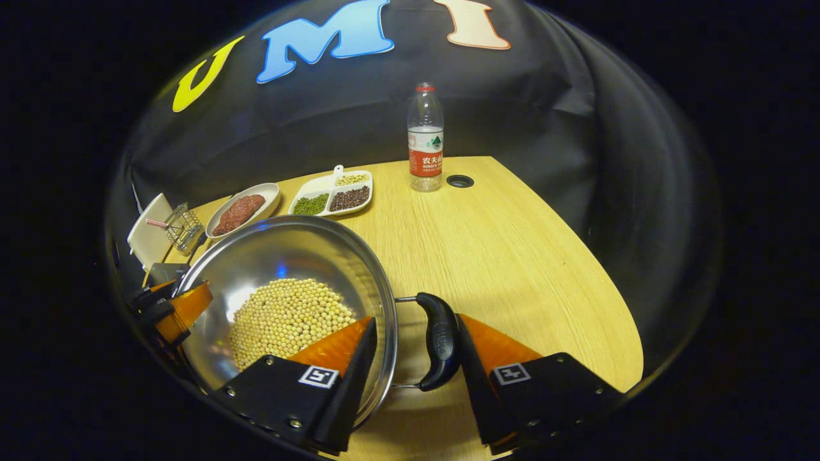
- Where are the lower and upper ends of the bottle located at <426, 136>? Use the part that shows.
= <426, 191> and <424, 82>
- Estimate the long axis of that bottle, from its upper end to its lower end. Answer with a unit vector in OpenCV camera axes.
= x=0.04, y=0.84, z=0.54
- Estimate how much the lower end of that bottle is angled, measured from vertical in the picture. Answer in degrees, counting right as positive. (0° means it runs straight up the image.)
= 1
